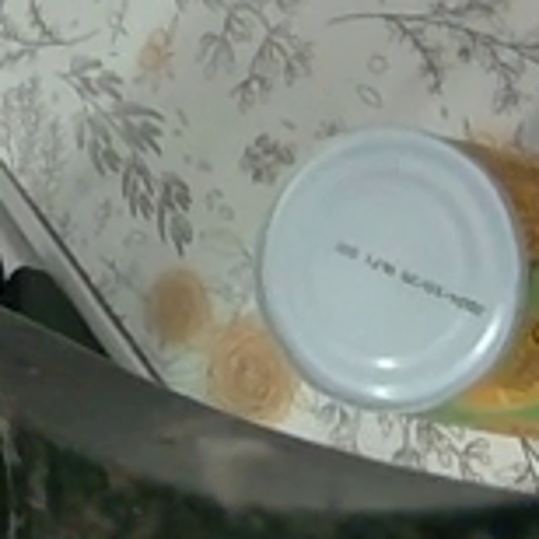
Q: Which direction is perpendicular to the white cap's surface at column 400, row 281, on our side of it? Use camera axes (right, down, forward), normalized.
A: [-0.67, -0.14, -0.73]
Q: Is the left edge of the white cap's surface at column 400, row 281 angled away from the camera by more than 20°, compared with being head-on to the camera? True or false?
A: true
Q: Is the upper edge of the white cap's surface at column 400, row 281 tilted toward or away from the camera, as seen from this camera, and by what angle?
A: 10° away from the camera
